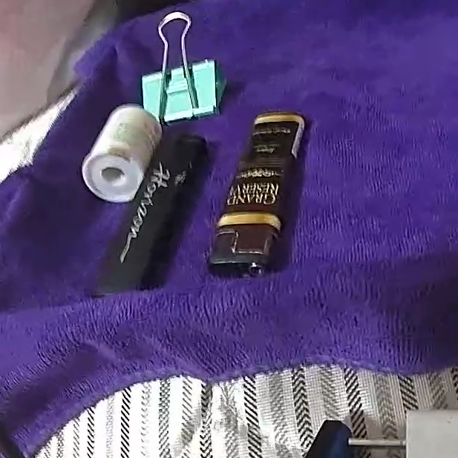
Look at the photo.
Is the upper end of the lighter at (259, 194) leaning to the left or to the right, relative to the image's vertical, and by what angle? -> 16 degrees right.
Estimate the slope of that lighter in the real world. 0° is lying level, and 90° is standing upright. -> 1 degree.
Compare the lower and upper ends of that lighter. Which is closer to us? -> Lower.
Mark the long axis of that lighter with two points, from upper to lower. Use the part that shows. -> (286, 110) and (237, 279)
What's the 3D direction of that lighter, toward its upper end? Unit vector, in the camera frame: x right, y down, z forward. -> [0.23, -0.79, 0.57]
